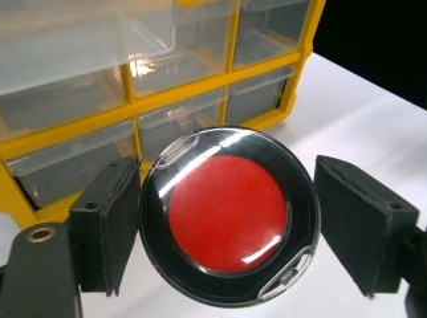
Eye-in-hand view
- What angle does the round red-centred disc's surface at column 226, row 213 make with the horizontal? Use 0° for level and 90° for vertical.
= 25°.
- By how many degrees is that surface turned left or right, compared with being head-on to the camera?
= 6° right.
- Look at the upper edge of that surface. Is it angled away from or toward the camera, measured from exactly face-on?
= Away.
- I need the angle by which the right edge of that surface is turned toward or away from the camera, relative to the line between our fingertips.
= 0°.
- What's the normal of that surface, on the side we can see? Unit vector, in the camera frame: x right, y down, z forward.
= [0.06, -0.32, -0.94]
